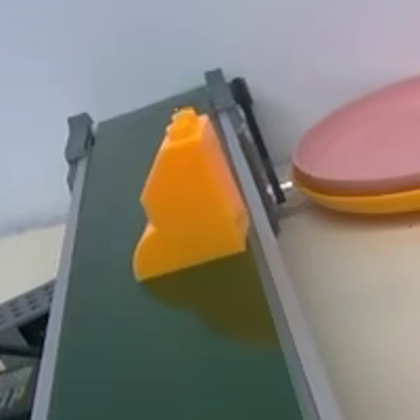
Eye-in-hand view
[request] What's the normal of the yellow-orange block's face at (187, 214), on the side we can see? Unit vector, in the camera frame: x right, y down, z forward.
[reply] (-0.22, 0.31, -0.93)
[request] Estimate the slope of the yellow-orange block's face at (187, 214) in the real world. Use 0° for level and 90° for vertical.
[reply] 85 degrees.
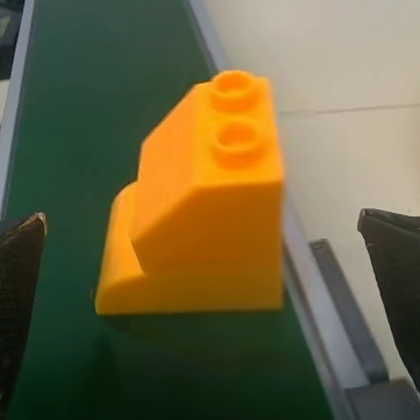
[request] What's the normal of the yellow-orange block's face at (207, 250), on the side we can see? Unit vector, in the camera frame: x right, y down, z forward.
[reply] (0.05, 0.80, -0.60)
